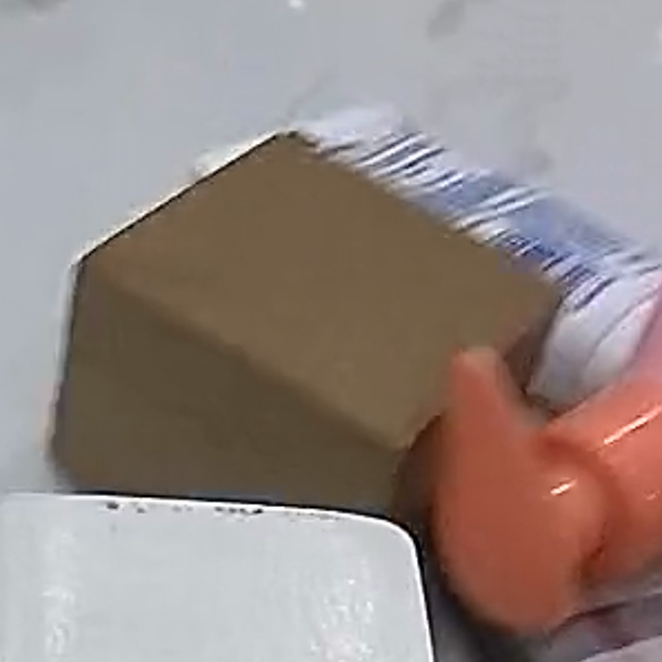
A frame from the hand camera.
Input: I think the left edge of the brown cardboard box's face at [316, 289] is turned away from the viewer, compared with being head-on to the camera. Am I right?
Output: no
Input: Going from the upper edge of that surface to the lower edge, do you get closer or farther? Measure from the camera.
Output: closer
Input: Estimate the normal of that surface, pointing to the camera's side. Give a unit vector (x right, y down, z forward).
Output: x=0.23, y=-0.77, z=-0.60
